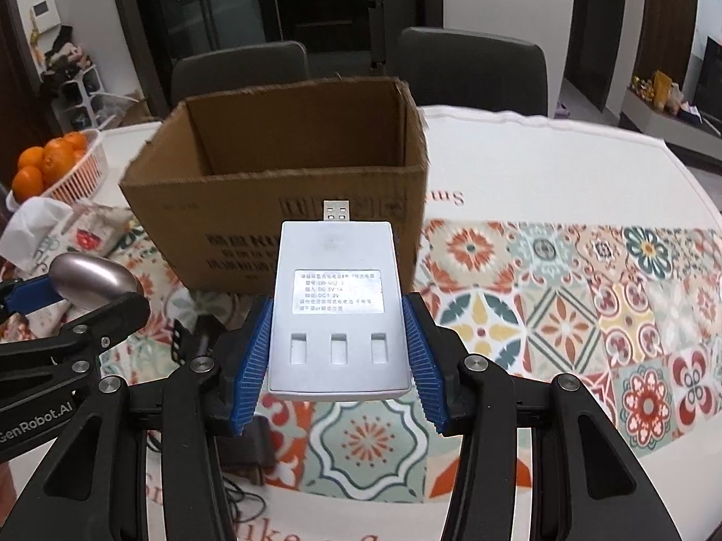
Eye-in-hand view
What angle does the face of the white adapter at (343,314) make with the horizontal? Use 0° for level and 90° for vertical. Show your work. Normal (right, down, forward): [0.04, -0.43, -0.90]
Up: [-0.04, -0.59, -0.81]
Result: 11°
